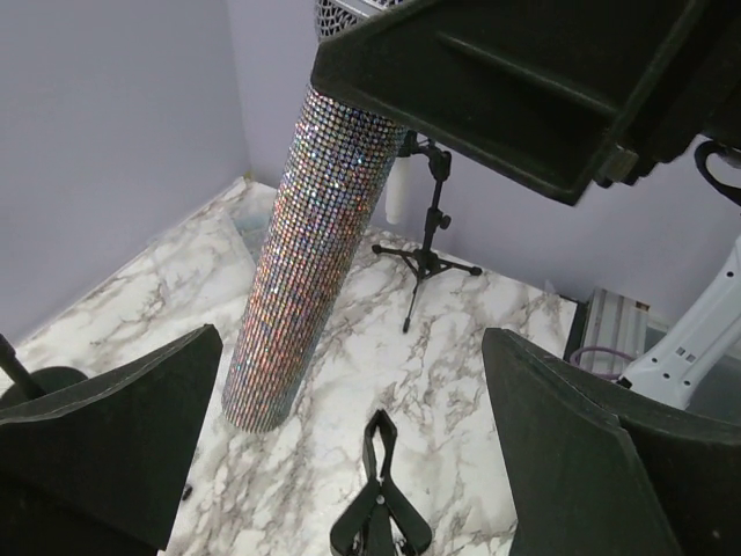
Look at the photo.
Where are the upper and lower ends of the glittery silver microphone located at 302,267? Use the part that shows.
357,105 and 248,431
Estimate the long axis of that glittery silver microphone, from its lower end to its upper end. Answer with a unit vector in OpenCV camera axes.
(0.34, -0.77, -0.53)
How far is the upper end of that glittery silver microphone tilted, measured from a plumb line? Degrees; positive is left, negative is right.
-18
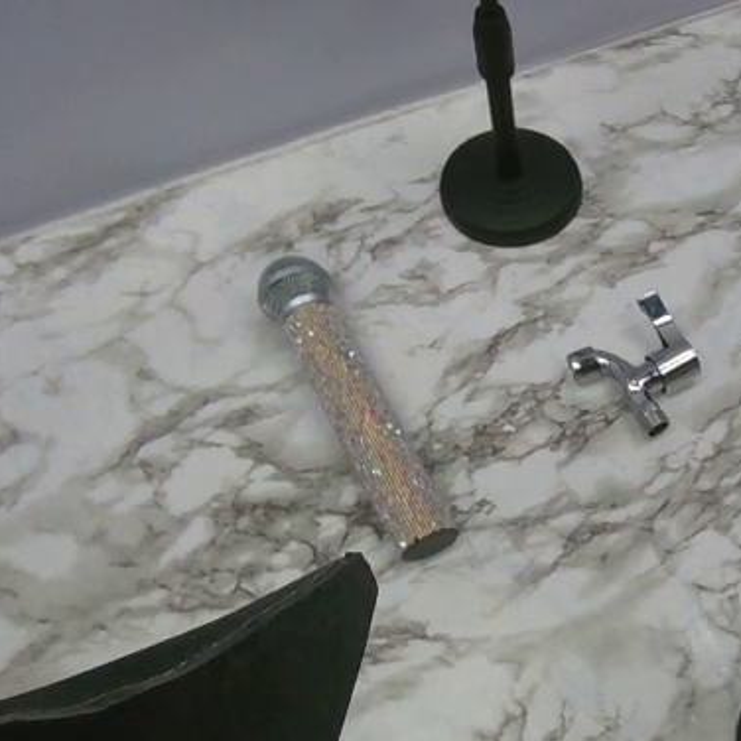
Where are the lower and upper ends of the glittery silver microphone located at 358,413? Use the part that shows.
431,554 and 280,259
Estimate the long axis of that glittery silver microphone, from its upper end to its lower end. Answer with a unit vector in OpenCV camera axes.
(0.37, 0.76, -0.53)
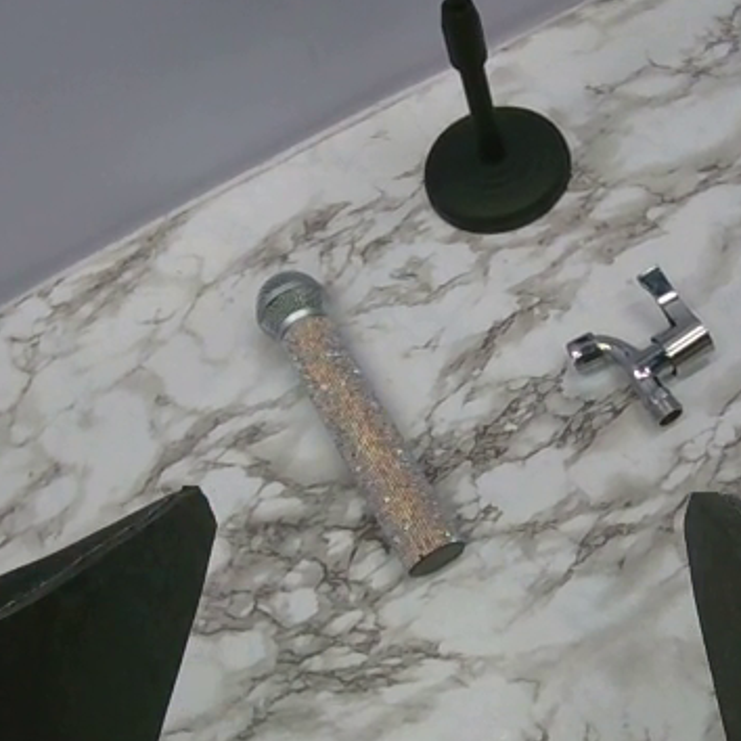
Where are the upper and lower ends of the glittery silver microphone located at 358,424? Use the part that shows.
276,275 and 440,569
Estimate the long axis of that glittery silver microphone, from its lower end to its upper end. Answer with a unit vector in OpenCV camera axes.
(-0.43, -0.75, 0.50)
